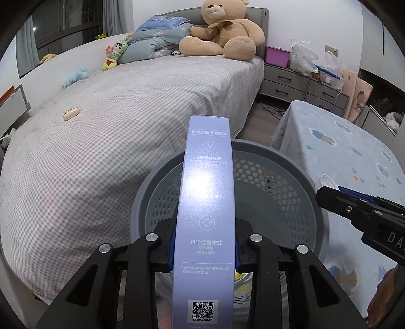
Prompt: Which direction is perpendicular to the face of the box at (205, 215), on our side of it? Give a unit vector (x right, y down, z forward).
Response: x=0.04, y=-0.53, z=-0.84

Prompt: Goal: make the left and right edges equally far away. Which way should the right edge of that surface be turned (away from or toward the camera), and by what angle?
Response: Turn it 4° toward the camera.

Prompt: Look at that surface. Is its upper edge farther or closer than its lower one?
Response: Farther.

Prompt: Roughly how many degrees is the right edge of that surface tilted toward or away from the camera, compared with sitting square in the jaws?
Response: 2° away from the camera.

